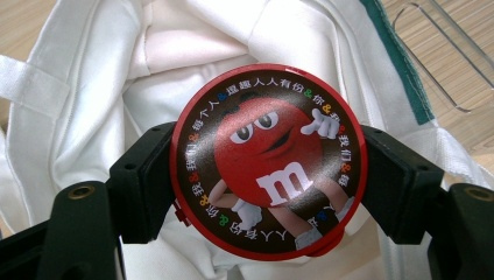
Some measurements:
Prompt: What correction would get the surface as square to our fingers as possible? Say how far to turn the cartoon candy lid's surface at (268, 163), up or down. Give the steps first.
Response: Normal (right, down, forward): (-0.01, -0.11, -0.99)
Fingers: (0.00, -0.32, 0.95)
Result: Turn it 25 deg down.

